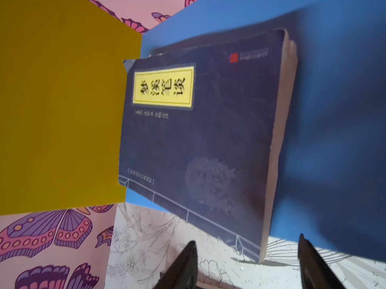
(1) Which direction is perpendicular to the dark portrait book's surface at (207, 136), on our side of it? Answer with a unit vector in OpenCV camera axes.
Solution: (-0.77, -0.04, -0.64)
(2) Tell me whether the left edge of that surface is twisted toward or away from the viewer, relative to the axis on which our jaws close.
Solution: Away
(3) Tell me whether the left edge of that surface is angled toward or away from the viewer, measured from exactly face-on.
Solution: Away
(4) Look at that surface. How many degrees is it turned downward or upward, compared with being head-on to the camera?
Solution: Up by 6°
